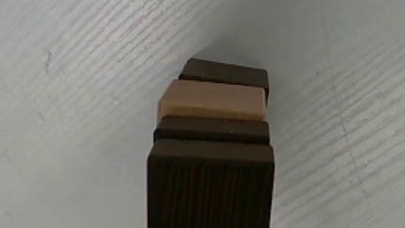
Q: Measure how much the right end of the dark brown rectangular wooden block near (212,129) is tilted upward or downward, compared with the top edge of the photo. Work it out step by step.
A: Ends: right (270,132); left (154,126)
Result: downward by 3 degrees
